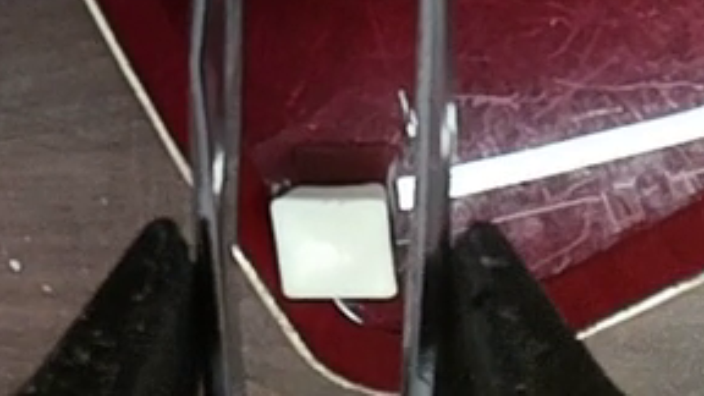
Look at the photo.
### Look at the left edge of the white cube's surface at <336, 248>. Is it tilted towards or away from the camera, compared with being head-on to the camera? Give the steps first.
Normal (right, down, forward): [-0.12, 0.40, -0.91]
Result: away

